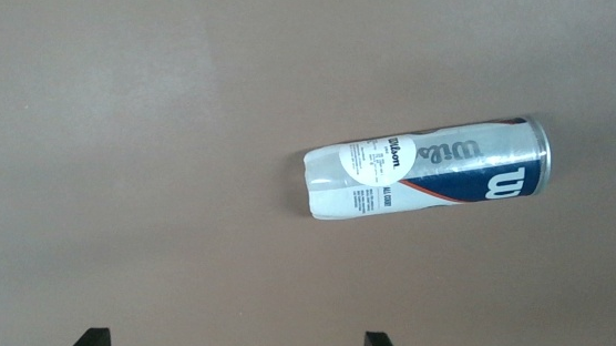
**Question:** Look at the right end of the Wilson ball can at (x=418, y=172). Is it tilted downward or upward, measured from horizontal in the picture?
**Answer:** Up.

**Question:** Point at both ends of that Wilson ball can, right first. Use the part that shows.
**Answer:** (x=550, y=150) and (x=306, y=190)

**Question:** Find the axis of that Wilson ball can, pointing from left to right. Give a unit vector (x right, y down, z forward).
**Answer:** (0.99, -0.16, -0.04)

